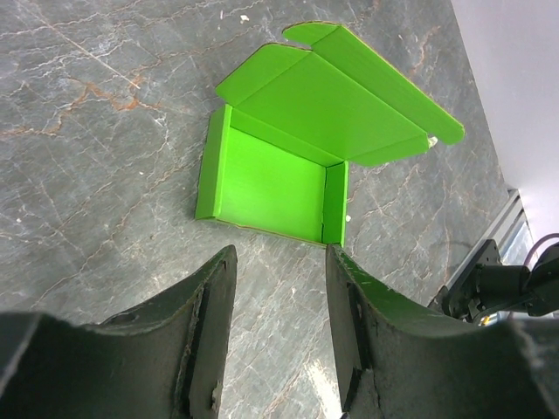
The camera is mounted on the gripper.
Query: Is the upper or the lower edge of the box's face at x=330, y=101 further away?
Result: lower
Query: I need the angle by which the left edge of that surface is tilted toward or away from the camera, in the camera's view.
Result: away by 5 degrees
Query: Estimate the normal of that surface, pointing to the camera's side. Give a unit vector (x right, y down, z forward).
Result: x=-0.10, y=0.96, z=-0.25
